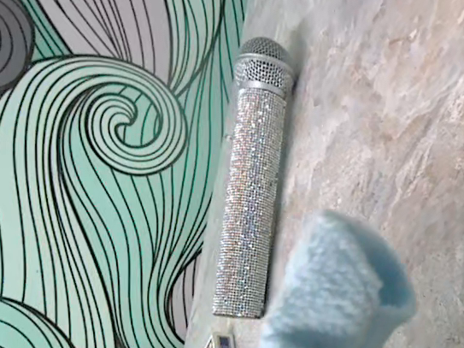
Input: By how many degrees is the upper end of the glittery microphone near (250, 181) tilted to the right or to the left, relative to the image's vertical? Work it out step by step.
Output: Ends: upper (267, 38); lower (235, 317)
Result: Right by 7°.
